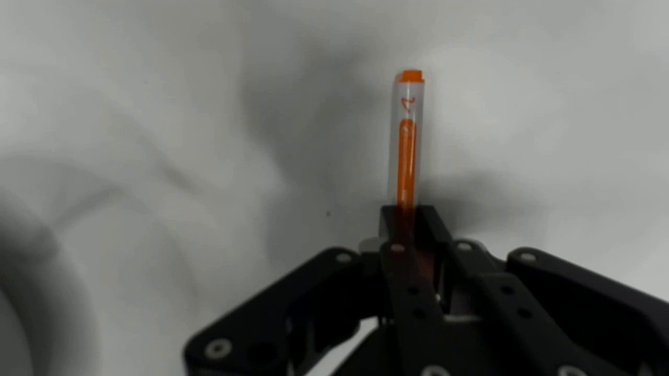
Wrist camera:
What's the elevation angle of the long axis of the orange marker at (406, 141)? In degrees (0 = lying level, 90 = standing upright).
4 degrees.
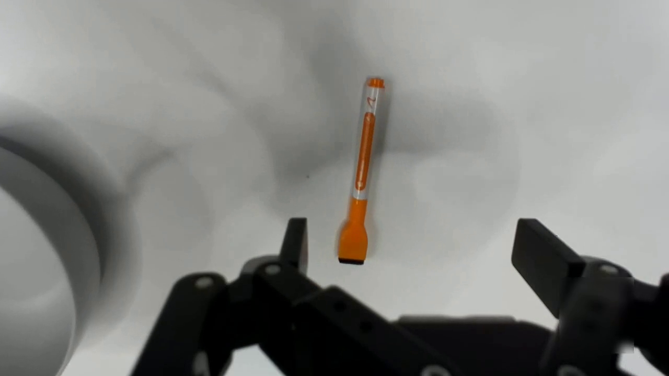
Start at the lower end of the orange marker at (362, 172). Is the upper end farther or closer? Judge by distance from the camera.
Closer.
